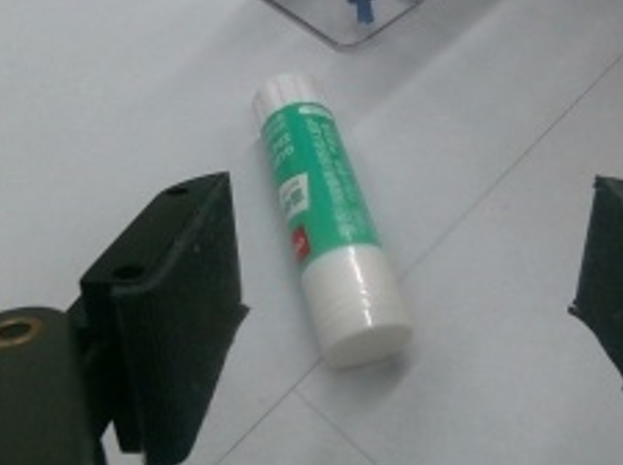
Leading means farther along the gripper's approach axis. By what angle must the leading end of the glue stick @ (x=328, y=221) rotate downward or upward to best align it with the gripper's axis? Turn it downward by 44°.
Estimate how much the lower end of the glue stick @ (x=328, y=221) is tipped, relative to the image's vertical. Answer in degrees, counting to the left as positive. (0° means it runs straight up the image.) -17
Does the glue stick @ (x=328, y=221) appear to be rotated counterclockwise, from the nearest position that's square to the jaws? Yes.
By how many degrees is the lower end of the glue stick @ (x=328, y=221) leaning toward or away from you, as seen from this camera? Toward me by 36°.
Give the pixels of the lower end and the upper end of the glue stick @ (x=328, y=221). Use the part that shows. (x=372, y=361) and (x=282, y=74)
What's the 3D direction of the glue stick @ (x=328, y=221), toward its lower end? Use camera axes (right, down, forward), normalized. x=0.23, y=0.81, z=-0.54
